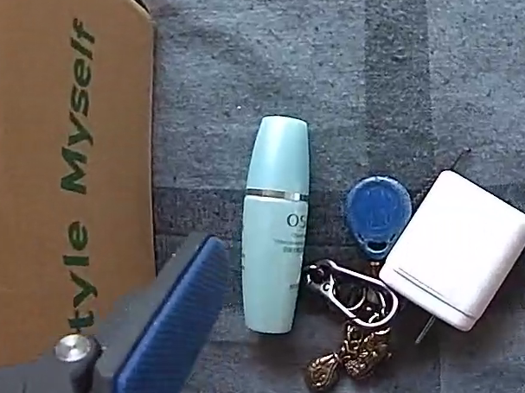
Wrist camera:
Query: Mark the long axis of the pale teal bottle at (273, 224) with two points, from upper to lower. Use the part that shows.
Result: (282, 116) and (268, 333)
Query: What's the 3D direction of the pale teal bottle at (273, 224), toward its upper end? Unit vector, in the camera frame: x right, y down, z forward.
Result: [0.09, -1.00, 0.04]
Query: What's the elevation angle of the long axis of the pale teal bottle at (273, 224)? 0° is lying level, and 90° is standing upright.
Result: 2°
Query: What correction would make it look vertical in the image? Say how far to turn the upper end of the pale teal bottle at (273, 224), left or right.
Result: Turn it left by 4°
